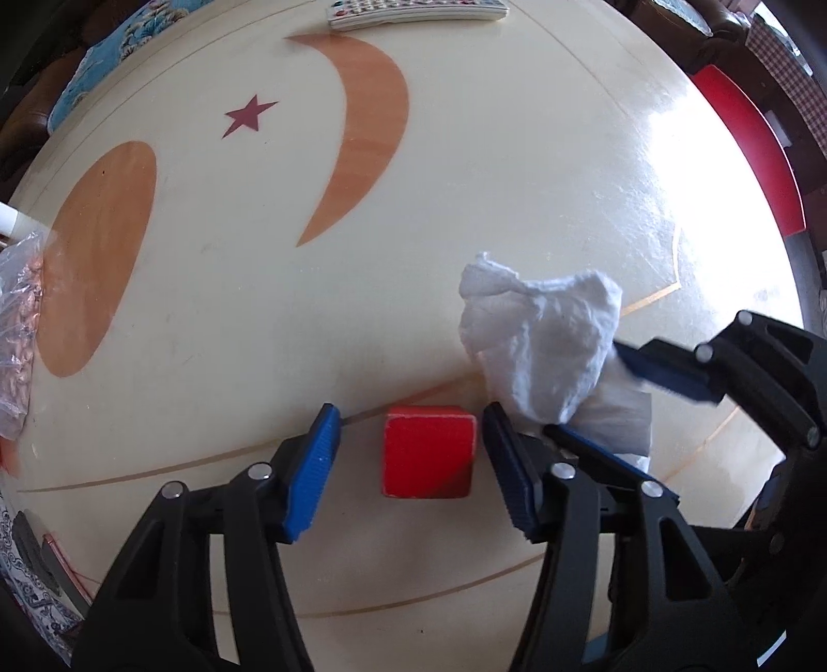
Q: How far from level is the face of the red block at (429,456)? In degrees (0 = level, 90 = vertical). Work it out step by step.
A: Normal (right, down, forward): [-0.02, -0.14, -0.99]
Up: [0.01, -0.10, -1.00]
Result: 3°
